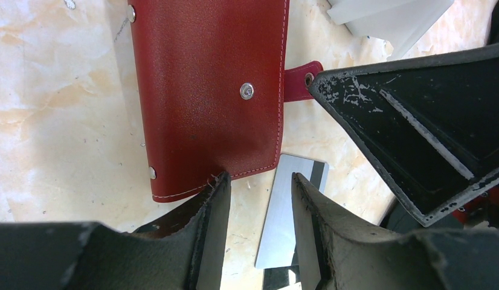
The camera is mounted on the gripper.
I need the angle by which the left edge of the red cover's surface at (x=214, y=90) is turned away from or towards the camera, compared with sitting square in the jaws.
Towards by 32°.
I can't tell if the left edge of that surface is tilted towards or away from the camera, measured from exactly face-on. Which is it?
Towards.
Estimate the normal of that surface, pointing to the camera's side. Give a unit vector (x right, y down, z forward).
x=0.50, y=0.27, z=-0.82
